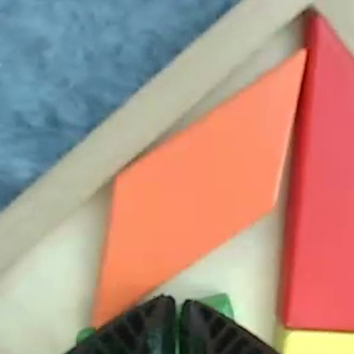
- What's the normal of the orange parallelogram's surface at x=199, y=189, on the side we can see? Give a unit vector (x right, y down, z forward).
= x=0.03, y=0.06, z=-1.00
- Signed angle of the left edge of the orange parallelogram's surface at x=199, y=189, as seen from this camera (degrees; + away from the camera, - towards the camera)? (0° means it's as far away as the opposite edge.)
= -4
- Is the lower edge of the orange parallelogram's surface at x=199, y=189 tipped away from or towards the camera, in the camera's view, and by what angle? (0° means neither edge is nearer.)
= 5 degrees away
